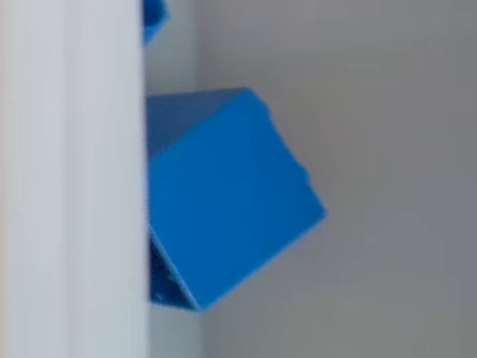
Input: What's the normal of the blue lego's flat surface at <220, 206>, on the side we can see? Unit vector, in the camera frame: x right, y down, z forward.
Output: x=0.77, y=-0.02, z=-0.63
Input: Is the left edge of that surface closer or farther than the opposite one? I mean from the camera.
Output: closer
